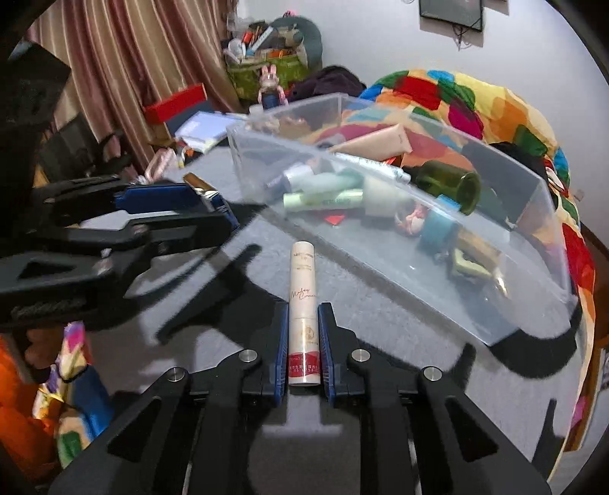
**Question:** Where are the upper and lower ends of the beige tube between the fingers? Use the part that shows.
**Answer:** (303,241) and (302,385)

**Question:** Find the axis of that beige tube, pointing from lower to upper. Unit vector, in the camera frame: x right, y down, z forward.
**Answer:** (0.00, -0.71, 0.70)

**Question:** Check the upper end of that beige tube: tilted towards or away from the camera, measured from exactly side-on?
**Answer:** away from the camera

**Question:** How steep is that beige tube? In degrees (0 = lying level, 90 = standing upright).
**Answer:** 2°

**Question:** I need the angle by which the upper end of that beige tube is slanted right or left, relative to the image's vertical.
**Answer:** 0°

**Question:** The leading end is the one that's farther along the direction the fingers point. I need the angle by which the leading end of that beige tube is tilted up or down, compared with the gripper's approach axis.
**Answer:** up by 32°

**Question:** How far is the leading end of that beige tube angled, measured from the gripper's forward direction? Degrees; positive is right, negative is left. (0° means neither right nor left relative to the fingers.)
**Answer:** 1

